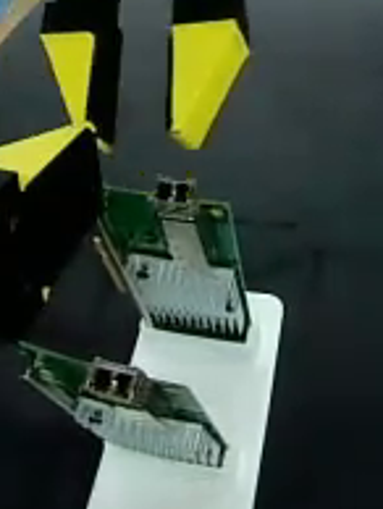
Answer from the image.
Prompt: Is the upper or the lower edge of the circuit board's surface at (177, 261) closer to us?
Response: upper

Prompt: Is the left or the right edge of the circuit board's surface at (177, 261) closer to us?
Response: right

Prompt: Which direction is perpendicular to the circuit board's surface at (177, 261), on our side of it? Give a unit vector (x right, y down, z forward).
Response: [-0.21, 0.84, -0.50]

